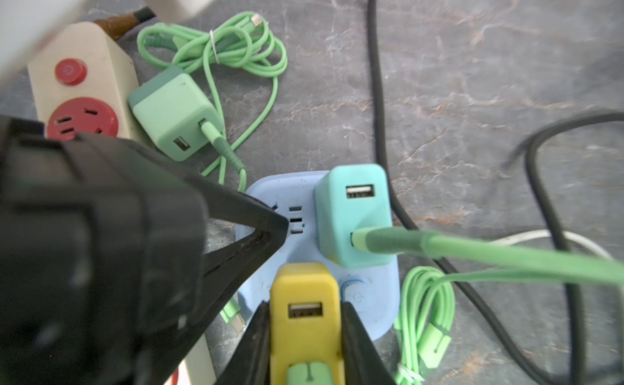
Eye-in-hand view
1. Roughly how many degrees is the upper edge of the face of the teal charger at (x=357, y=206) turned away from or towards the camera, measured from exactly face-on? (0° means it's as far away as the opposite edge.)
6 deg away
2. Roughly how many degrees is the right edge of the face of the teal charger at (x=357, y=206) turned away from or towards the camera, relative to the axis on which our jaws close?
4 deg away
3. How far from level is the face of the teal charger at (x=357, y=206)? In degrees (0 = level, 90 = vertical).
2 deg
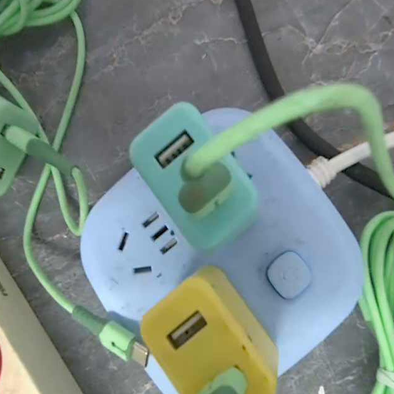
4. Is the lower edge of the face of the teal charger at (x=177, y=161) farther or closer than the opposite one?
Closer
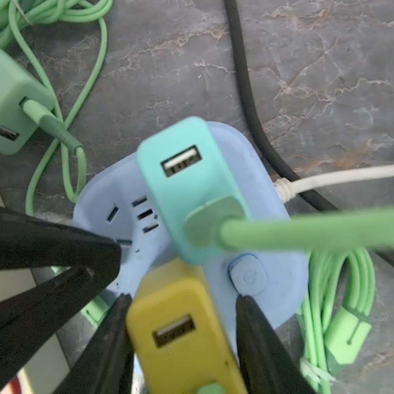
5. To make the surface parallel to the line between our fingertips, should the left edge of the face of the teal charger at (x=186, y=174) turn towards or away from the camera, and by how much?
Turn it 2 deg towards the camera
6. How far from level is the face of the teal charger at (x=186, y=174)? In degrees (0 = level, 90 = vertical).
2 deg
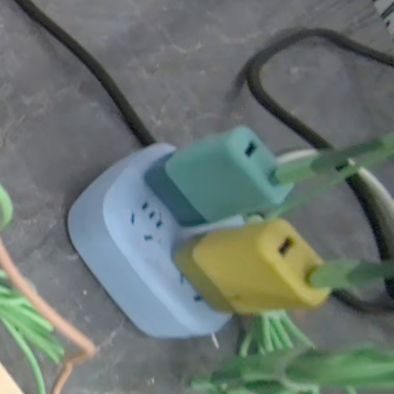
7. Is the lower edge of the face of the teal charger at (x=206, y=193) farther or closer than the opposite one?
Farther
